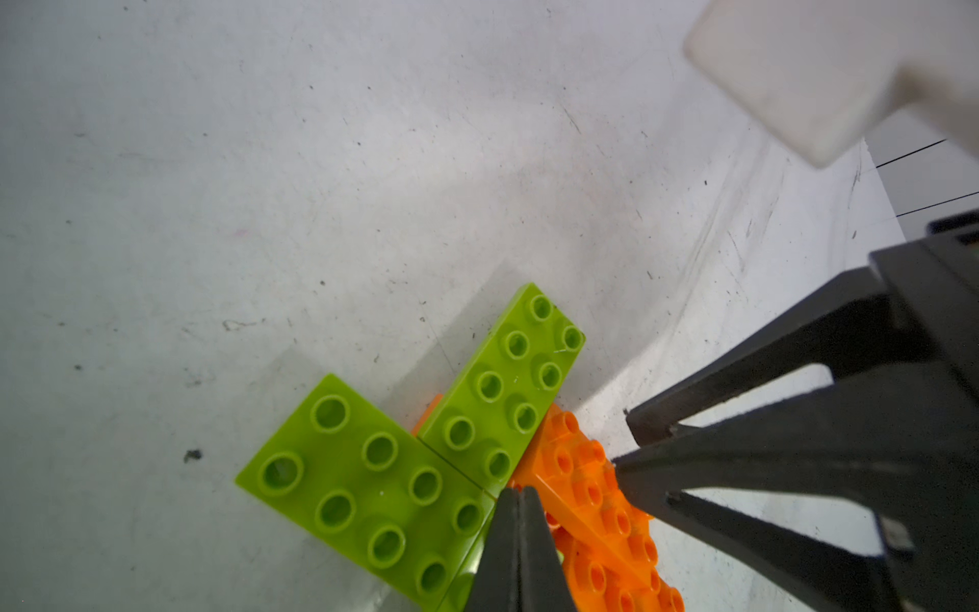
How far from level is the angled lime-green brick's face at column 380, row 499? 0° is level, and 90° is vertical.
1 deg

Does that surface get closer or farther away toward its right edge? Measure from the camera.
farther away

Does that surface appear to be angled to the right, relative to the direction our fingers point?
yes

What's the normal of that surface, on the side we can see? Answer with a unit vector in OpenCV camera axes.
[0.40, -0.18, -0.90]

